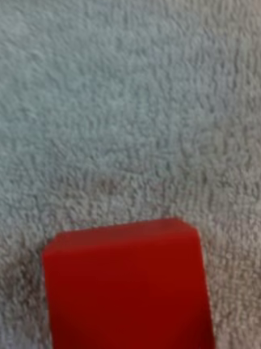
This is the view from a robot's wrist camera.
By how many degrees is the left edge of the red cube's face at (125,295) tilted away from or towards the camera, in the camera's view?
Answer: towards by 2°
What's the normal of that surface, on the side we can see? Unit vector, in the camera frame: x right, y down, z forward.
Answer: (0.05, 0.00, -1.00)
